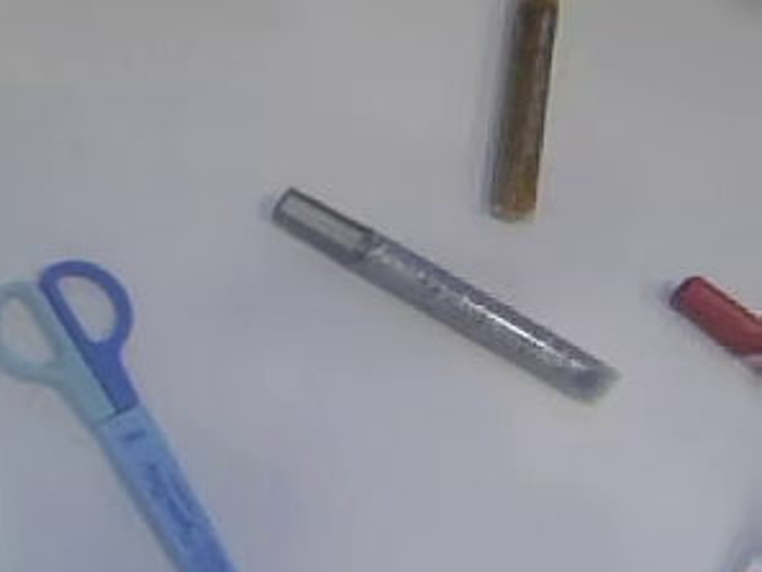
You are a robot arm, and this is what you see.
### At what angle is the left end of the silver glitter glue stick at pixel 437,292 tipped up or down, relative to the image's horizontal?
Up by 30 degrees.

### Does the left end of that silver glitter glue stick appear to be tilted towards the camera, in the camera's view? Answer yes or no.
Yes.

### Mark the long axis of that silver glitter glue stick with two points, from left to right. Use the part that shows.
279,201 and 607,390

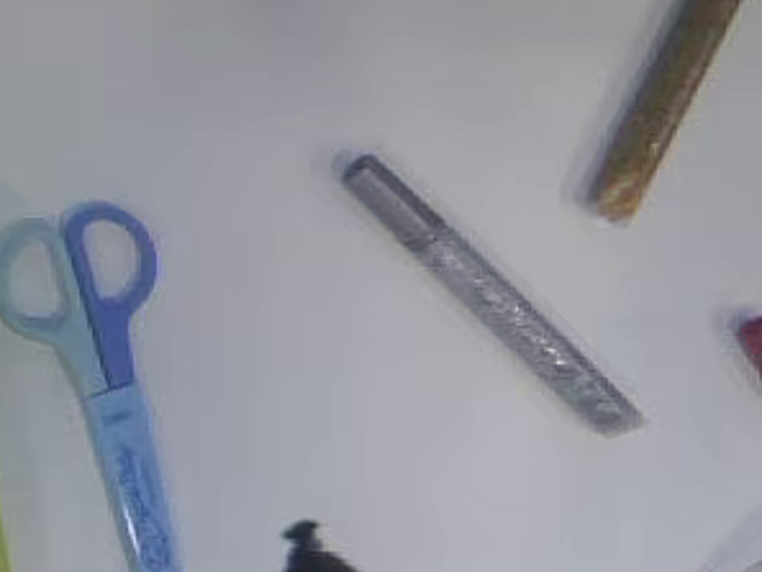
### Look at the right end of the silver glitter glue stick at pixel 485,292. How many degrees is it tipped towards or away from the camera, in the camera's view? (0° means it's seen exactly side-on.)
Away by 28 degrees.

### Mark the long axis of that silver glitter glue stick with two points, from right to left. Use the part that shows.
627,433 and 354,162

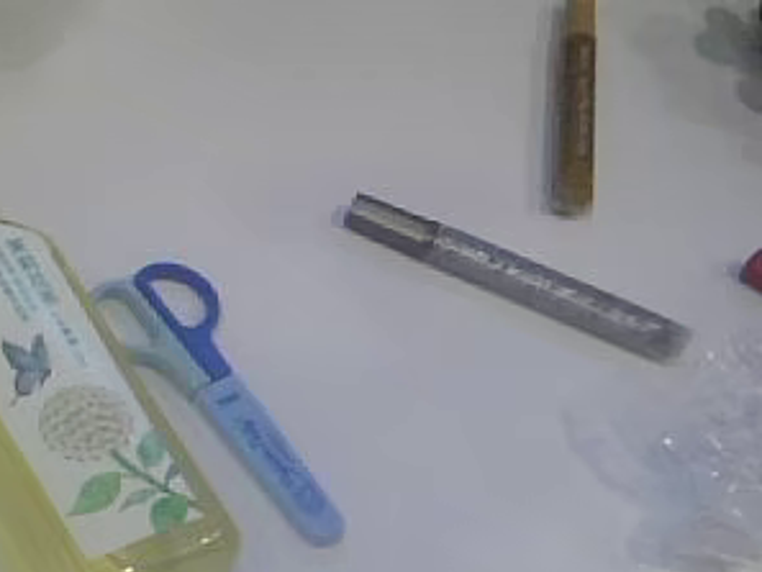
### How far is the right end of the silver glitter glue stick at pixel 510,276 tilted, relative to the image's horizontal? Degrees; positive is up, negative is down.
-23

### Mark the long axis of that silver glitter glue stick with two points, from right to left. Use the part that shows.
683,348 and 349,208

